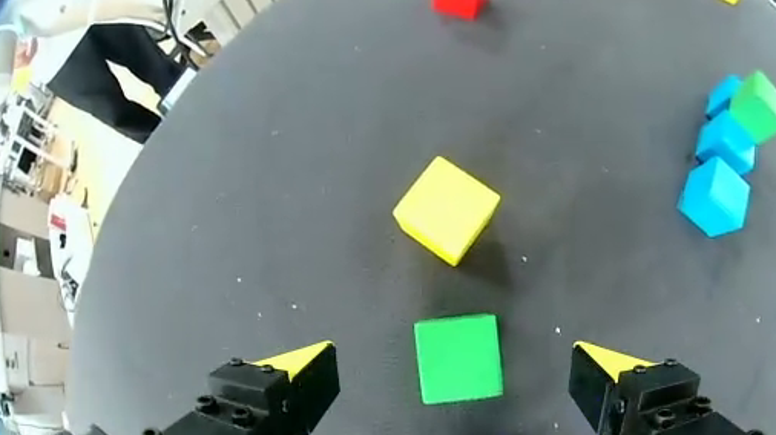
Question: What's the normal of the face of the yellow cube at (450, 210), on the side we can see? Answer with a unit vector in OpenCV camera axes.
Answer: [-0.20, -0.24, -0.95]

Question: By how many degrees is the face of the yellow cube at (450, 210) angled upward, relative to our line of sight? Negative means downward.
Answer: 15

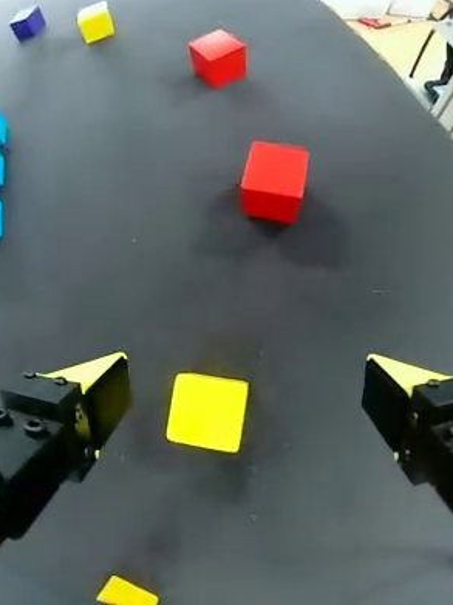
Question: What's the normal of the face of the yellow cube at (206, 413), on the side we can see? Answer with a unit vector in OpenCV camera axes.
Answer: [-0.08, -0.23, -0.97]

